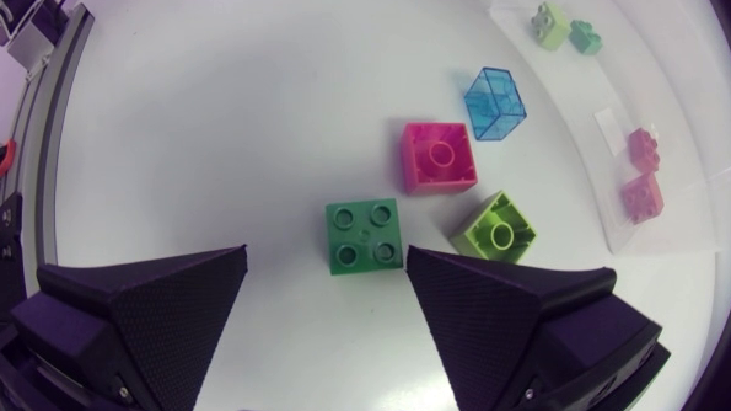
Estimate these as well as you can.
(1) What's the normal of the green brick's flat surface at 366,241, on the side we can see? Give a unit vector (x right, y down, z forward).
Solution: x=0.08, y=-0.22, z=-0.97
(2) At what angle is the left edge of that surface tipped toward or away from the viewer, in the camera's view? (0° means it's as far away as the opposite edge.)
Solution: toward the viewer by 5 degrees
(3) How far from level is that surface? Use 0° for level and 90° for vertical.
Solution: 1 degree
